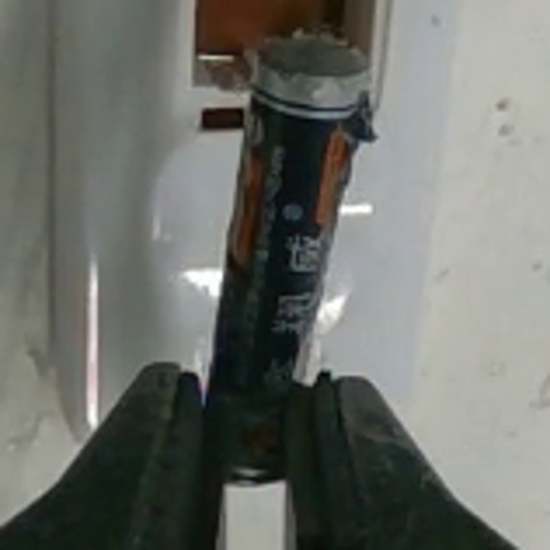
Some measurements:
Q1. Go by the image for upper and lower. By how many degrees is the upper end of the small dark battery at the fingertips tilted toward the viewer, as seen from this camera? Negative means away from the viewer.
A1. 26

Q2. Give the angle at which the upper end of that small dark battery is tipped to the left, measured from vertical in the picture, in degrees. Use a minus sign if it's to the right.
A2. -11

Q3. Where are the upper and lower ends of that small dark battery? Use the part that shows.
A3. 323,35 and 234,482

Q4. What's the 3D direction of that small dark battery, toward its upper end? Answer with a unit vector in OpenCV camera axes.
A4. (0.18, -0.88, -0.44)

